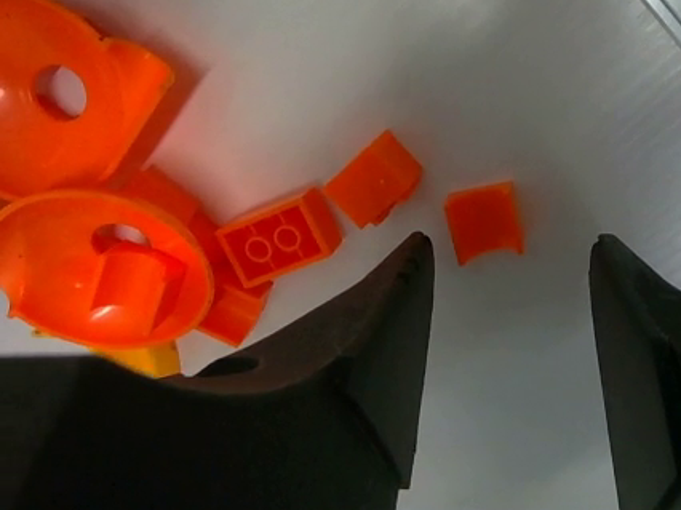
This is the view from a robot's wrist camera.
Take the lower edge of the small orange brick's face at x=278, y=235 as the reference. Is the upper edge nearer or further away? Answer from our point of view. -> Nearer
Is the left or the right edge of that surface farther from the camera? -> Left
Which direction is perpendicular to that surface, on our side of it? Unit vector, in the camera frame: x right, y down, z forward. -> [-0.29, 0.38, -0.88]
